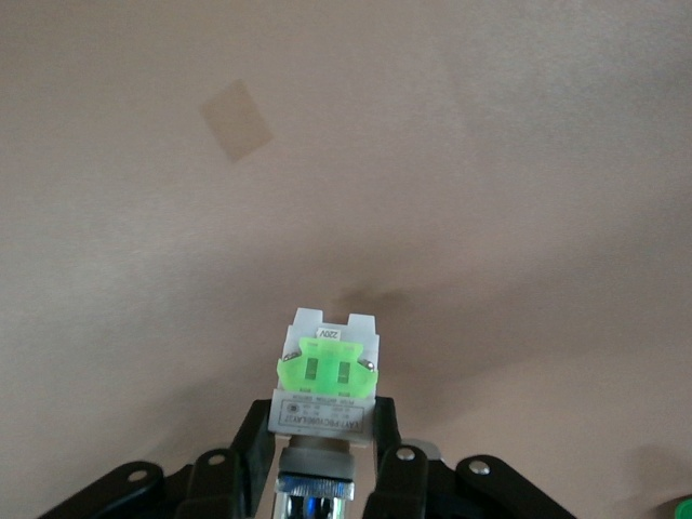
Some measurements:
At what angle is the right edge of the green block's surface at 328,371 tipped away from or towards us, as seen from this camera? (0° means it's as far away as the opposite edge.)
4° towards
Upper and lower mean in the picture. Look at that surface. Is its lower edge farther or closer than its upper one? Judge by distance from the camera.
Closer
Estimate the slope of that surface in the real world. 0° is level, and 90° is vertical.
40°
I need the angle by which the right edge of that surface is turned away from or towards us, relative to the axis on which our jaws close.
0°
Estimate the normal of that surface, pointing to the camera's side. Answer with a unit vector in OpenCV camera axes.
x=-0.02, y=-0.50, z=-0.87
